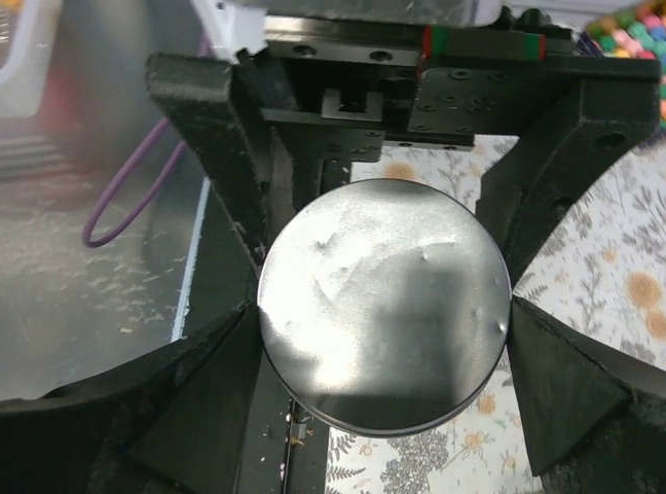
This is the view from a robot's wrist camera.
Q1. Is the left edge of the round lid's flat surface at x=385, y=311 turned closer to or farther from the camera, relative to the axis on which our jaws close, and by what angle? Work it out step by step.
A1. Normal (right, down, forward): x=-0.09, y=-0.32, z=-0.94
Line between the fingertips: x=0.99, y=-0.01, z=-0.13
Result: 2° closer

